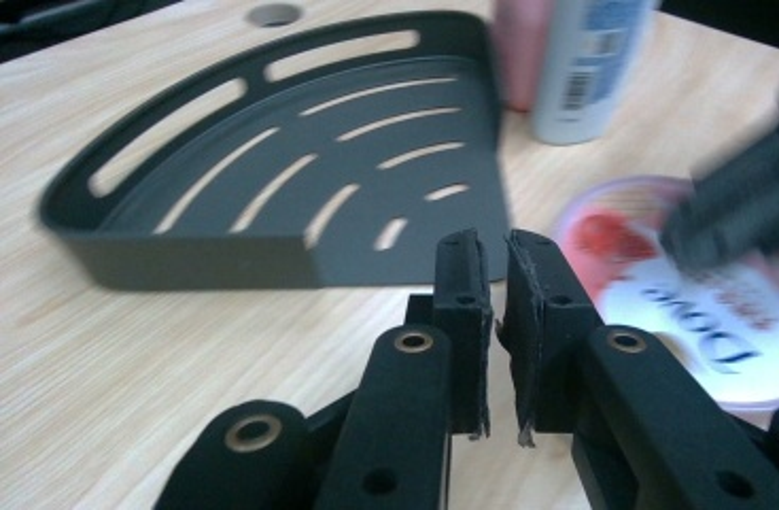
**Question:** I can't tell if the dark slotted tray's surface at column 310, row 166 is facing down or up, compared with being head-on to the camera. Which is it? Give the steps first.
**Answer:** Normal (right, down, forward): [-0.06, -0.63, -0.78]
Result: Up

